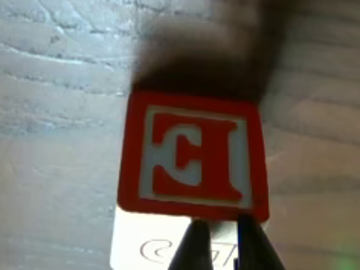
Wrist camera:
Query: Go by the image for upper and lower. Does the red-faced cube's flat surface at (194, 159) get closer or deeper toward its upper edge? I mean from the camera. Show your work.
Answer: Normal (right, down, forward): (0.17, -0.58, -0.80)
Result: deeper
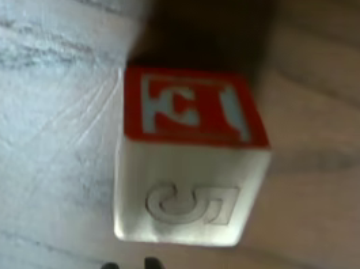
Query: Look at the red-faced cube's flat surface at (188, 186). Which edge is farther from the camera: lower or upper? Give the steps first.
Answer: Normal (right, down, forward): (0.10, 0.53, -0.84)
Result: the lower edge
